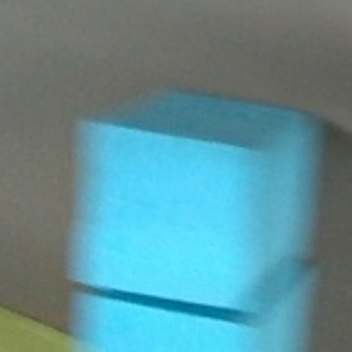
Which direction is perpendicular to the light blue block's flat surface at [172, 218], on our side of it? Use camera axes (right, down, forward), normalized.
(-0.43, 0.29, -0.86)
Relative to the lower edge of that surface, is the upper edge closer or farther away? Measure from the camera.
closer
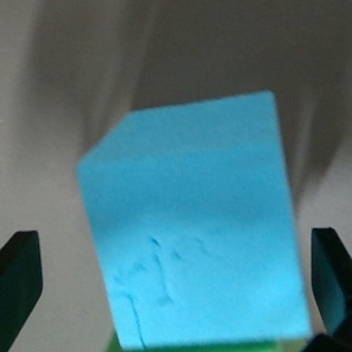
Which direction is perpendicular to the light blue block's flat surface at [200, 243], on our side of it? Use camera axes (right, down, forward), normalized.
(-0.21, 0.38, -0.90)
